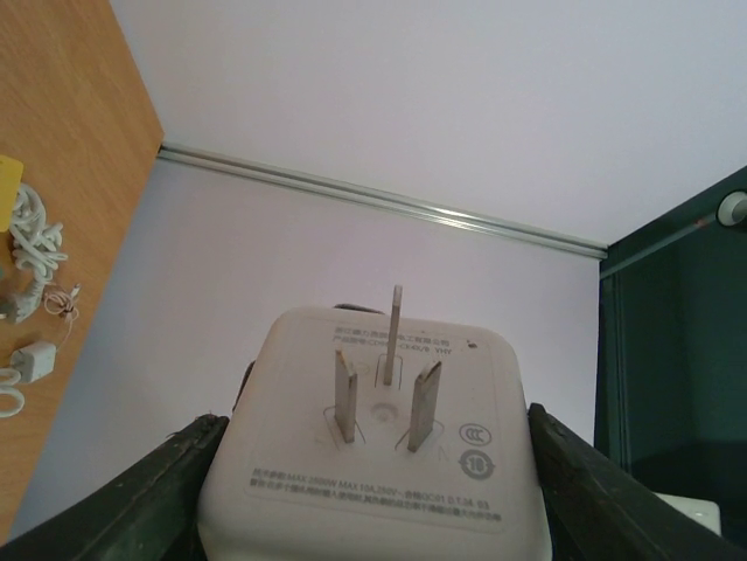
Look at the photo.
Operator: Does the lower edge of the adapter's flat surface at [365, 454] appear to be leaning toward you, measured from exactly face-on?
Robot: Yes.
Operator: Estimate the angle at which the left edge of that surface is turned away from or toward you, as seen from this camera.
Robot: Toward me by 3 degrees.
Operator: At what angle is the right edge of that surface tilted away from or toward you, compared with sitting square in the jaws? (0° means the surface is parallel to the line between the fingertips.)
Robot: Away from me by 3 degrees.
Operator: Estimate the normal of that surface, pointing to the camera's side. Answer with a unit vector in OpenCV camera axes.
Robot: [0.06, -0.80, -0.60]
